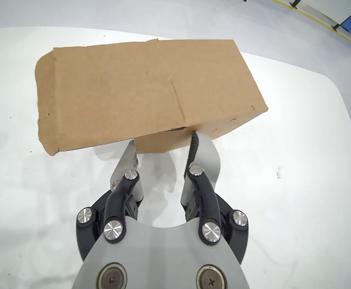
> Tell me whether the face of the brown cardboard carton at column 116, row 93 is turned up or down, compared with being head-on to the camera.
up
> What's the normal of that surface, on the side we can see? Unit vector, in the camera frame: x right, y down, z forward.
(0.21, -0.18, -0.96)
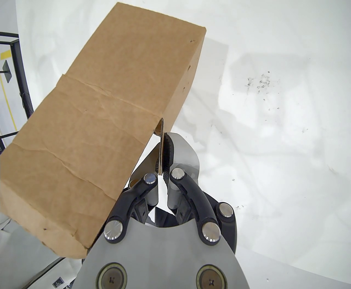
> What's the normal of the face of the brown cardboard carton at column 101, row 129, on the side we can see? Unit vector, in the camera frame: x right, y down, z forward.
(0.08, -0.15, -0.99)
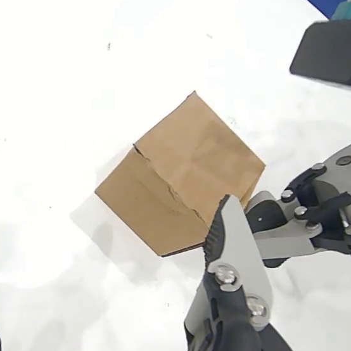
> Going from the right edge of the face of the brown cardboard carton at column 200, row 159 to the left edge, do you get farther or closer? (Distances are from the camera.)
closer
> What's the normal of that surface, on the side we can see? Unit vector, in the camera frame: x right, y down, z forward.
(0.51, -0.39, -0.77)
